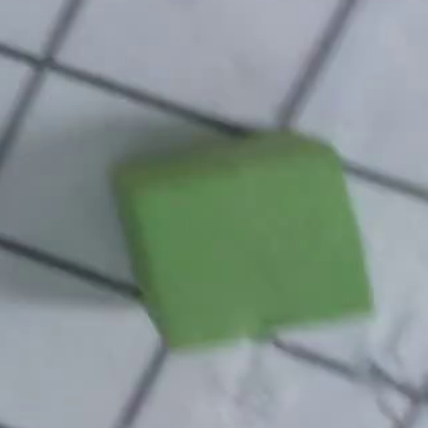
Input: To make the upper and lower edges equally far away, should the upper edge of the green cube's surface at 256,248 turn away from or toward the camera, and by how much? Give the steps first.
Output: Normal (right, down, forward): x=0.20, y=0.15, z=-0.97
Result: turn it 10° away from the camera
